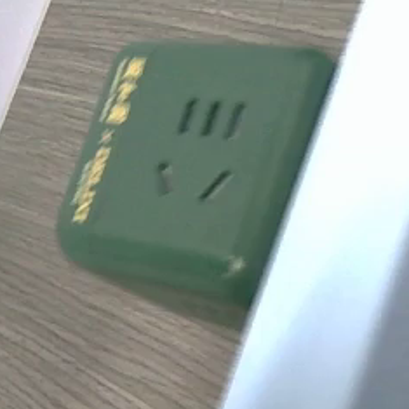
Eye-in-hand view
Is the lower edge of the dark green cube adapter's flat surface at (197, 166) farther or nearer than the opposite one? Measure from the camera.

Nearer.

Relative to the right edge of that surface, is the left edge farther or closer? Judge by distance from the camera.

Farther.

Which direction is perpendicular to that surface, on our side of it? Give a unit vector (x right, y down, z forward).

[-0.60, -0.40, -0.70]

